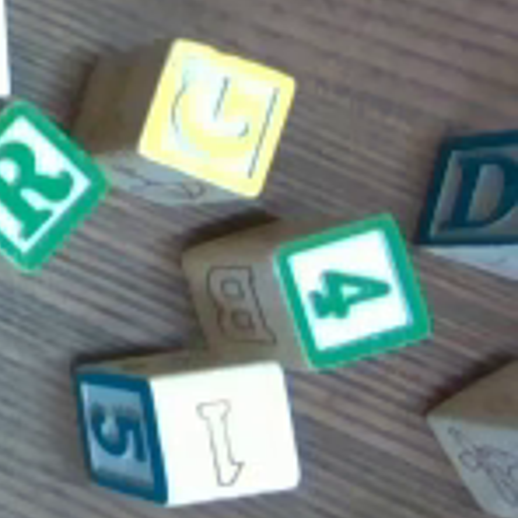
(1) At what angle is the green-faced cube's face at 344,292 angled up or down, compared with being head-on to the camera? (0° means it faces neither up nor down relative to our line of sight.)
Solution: 1° down
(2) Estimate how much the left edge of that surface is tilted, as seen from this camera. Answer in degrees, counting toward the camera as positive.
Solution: 39
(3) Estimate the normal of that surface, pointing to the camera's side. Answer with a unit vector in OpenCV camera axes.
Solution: x=0.59, y=0.00, z=-0.81
